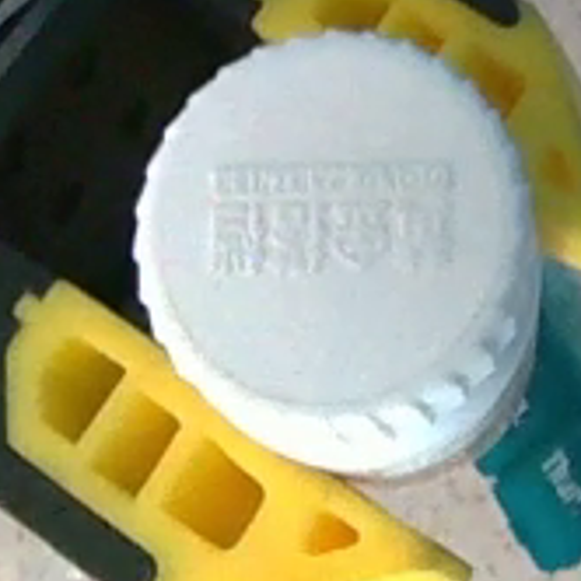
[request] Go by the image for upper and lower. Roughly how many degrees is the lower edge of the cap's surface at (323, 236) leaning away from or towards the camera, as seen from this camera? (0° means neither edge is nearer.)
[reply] 12° towards
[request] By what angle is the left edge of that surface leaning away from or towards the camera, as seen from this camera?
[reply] 7° away
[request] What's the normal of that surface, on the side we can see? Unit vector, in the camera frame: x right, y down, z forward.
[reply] (-0.13, -0.17, -0.98)
